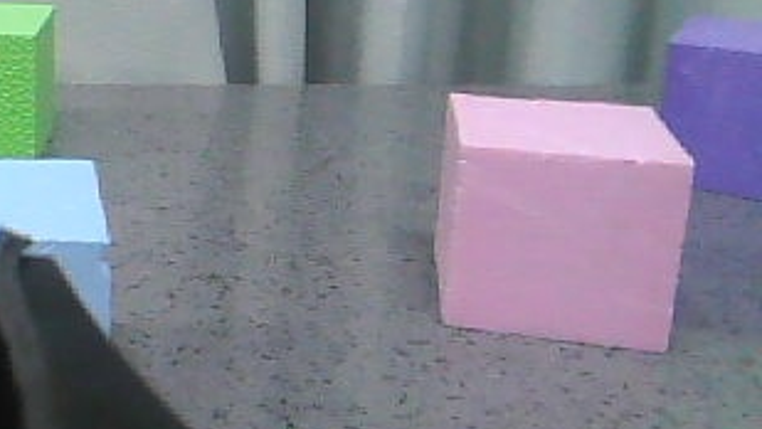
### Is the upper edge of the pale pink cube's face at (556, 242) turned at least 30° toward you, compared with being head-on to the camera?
no

